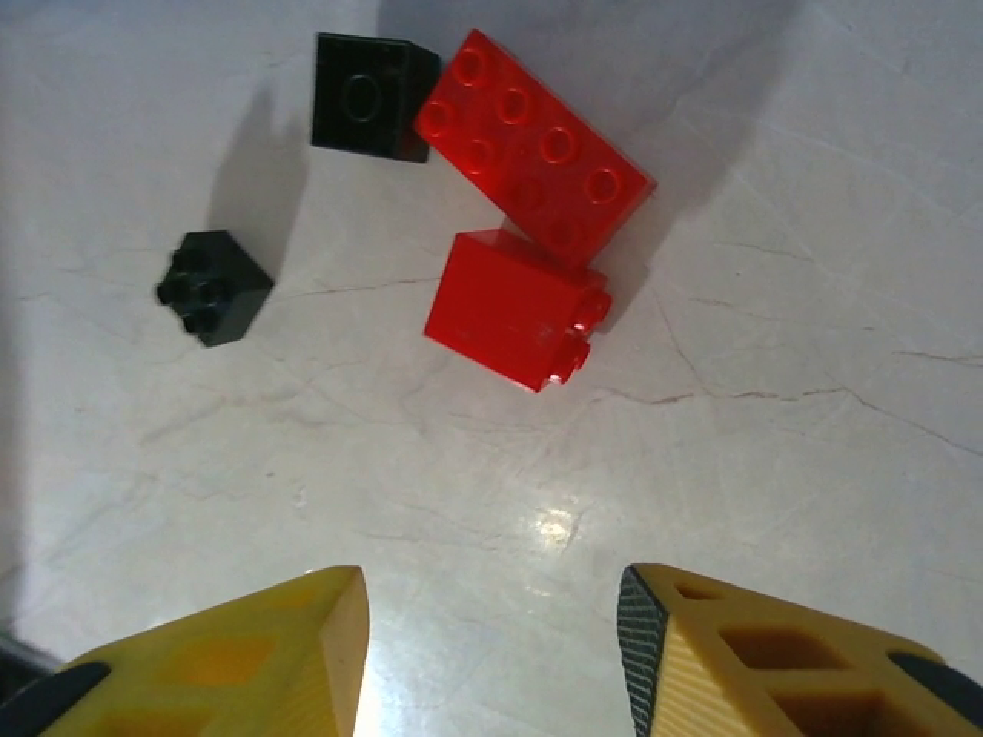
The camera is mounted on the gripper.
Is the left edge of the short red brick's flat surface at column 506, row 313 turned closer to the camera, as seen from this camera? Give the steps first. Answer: Normal (right, down, forward): (-0.36, 0.25, -0.90)
Result: No
